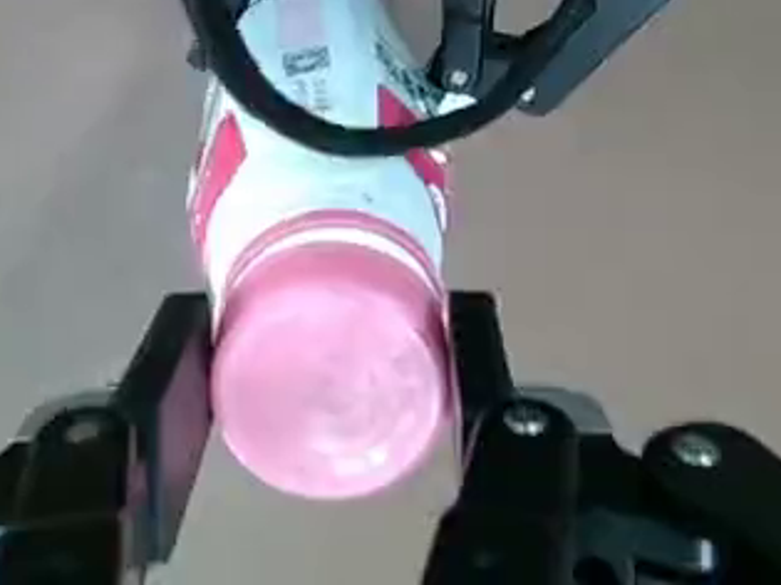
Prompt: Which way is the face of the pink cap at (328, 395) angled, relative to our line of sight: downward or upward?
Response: downward

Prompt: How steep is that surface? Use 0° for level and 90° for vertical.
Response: 17 degrees

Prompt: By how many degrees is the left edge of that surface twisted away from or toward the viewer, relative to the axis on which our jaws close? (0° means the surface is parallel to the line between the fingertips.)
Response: toward the viewer by 1 degree

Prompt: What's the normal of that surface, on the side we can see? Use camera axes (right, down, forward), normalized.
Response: (0.02, 0.29, -0.96)

